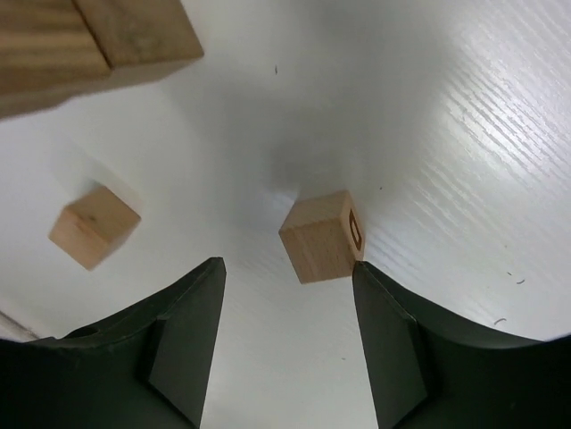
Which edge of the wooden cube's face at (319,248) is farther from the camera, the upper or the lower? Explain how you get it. Normal (right, down, forward): x=-0.22, y=0.43, z=-0.87
Result: Lower.
